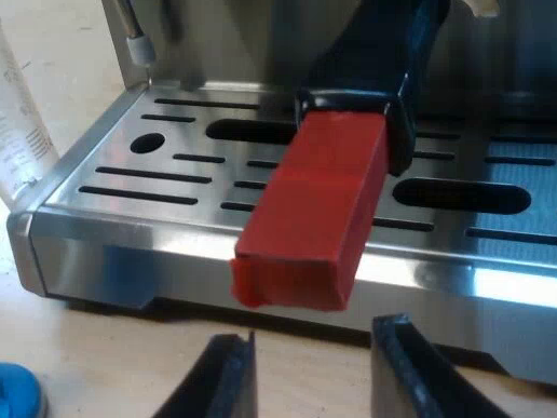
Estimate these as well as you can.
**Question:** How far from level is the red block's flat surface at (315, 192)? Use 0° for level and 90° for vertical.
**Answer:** 1°

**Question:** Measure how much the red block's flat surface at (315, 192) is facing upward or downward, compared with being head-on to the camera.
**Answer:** 49° up

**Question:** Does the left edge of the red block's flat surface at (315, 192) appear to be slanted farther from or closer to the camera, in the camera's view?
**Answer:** farther

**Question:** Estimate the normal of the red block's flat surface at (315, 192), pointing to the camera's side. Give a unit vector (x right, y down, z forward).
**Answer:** x=-0.19, y=-0.73, z=-0.66

